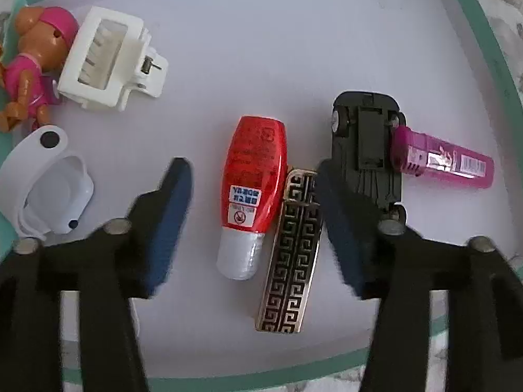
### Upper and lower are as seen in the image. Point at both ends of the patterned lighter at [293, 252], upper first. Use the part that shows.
[305, 169] and [278, 333]

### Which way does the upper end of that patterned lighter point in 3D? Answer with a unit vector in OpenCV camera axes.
[0.14, -0.99, 0.01]

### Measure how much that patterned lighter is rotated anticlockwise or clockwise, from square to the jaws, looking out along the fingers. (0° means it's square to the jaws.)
clockwise by 10 degrees

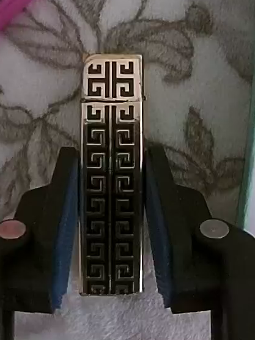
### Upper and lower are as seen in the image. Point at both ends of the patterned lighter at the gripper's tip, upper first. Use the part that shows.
[112, 54] and [110, 295]

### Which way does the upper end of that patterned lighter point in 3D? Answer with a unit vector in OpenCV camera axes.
[0.00, -0.99, -0.11]

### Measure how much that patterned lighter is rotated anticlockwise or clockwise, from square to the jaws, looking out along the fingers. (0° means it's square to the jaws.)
0 degrees

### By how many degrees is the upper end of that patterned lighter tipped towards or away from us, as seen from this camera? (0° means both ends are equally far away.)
towards by 8 degrees

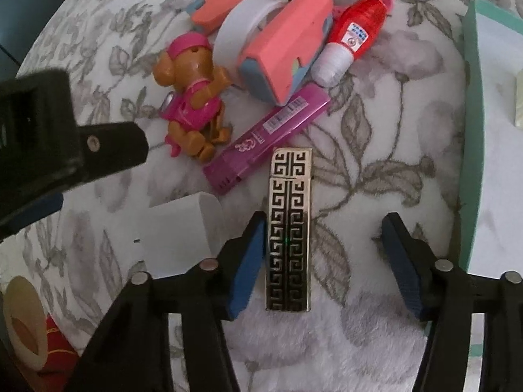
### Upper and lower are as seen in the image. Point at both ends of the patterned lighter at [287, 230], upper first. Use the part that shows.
[291, 147] and [286, 311]

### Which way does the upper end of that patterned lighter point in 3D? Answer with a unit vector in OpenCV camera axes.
[0.08, -0.99, 0.13]

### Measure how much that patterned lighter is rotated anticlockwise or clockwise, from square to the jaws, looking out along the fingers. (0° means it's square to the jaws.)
clockwise by 1 degree

